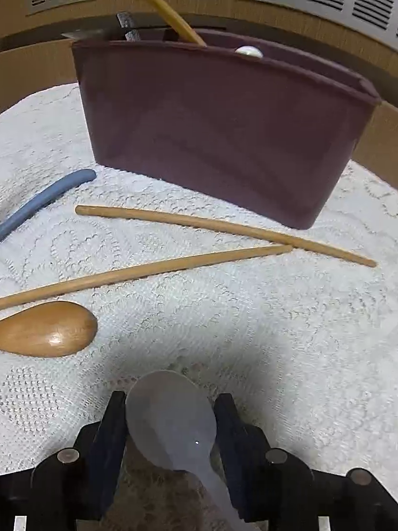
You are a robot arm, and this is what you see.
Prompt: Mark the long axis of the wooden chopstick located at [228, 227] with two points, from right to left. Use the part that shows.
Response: [376, 265] and [75, 209]

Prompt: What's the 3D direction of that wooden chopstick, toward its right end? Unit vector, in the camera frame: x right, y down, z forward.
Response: [0.99, 0.16, 0.01]

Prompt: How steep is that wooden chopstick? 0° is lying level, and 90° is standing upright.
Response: 1°

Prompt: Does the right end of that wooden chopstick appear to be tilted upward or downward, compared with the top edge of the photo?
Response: downward

